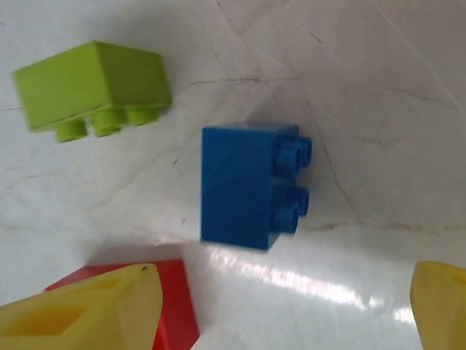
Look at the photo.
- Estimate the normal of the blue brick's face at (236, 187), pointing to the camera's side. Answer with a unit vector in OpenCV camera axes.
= (-0.38, 0.21, -0.90)
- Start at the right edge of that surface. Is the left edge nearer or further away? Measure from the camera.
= Further away.
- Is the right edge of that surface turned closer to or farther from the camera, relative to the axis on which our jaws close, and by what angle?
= Closer by 15°.
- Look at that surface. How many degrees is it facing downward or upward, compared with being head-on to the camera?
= Down by 15°.
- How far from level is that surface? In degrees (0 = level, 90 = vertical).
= 1°.
